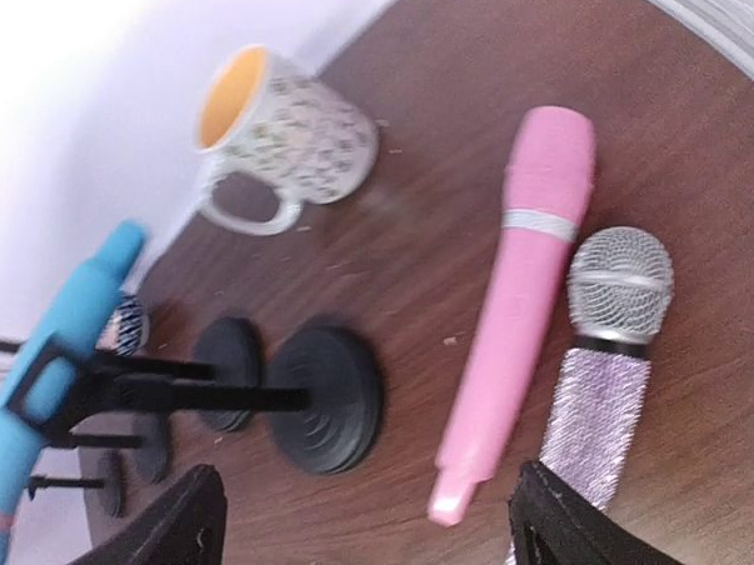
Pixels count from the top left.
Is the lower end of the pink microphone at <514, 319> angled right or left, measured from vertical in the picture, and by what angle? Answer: 16° left
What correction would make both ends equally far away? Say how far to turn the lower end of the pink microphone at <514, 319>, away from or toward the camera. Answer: turn it 3° toward the camera
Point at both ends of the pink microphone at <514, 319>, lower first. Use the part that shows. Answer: <439, 523> and <560, 107>
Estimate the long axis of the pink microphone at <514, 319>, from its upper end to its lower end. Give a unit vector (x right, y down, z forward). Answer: (-0.27, 0.96, 0.05)
